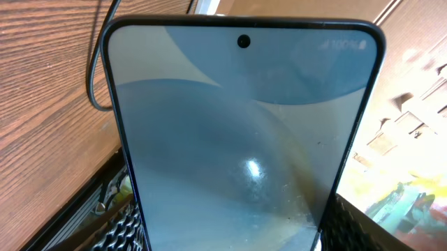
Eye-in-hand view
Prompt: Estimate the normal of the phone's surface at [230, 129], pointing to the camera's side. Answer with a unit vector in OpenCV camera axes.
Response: (-0.01, 0.49, -0.87)

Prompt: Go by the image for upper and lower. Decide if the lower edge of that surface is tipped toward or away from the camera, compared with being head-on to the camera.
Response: away

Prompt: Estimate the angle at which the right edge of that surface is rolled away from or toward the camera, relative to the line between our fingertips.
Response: 0°

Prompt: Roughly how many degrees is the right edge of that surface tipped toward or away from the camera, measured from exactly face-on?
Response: 2° away

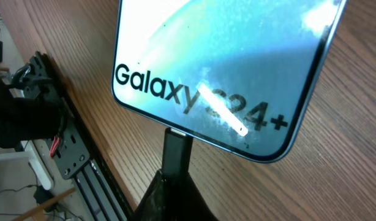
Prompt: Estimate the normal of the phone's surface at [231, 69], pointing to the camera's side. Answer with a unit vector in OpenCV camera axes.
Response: (-0.38, 0.14, -0.91)

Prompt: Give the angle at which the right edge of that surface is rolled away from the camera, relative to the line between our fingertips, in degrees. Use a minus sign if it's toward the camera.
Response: -25

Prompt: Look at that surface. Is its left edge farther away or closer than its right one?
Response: farther away

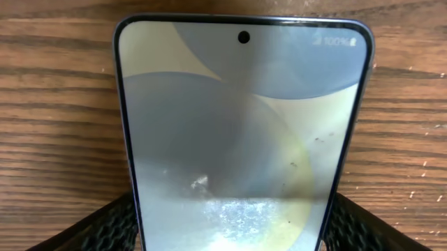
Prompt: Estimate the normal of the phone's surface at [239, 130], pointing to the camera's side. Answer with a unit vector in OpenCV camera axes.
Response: (0.00, 0.38, -0.93)

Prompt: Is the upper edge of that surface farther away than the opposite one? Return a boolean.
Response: false

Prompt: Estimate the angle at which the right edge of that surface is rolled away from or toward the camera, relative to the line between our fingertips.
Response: 0°

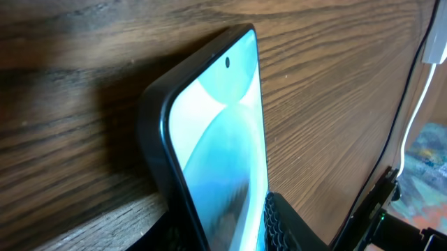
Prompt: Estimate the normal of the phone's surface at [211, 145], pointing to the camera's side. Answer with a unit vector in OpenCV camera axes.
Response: (0.82, 0.04, -0.58)

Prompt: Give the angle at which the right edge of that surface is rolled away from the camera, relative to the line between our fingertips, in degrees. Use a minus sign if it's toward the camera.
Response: 55

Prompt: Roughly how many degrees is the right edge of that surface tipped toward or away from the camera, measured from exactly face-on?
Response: 52° away

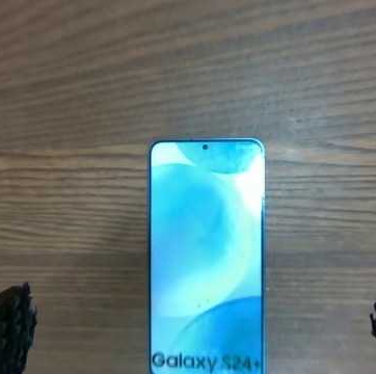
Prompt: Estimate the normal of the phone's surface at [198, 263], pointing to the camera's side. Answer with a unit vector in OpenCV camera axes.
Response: (-0.11, -0.03, -0.99)

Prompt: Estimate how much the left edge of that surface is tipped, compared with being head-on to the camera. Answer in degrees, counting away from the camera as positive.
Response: 5

